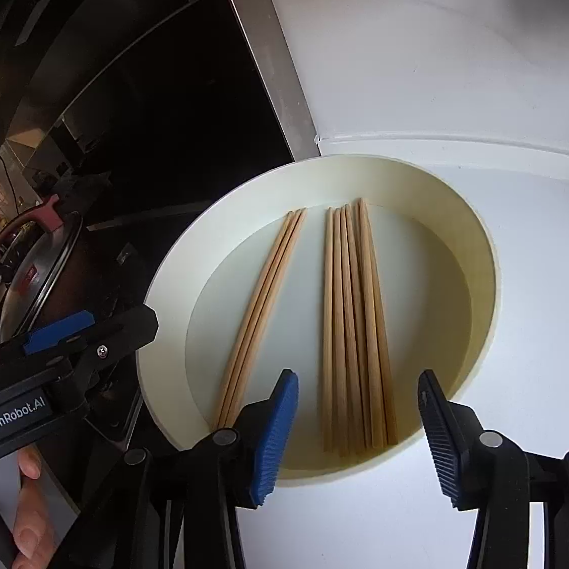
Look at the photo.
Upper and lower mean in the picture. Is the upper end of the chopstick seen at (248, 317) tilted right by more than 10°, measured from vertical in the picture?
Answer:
Yes.
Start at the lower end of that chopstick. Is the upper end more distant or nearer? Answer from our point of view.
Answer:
More distant.
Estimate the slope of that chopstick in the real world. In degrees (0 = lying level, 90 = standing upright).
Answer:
0°.
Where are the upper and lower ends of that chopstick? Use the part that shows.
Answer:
(292, 211) and (213, 426)
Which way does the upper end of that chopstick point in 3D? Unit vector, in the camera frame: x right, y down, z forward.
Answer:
[0.29, -0.82, 0.50]
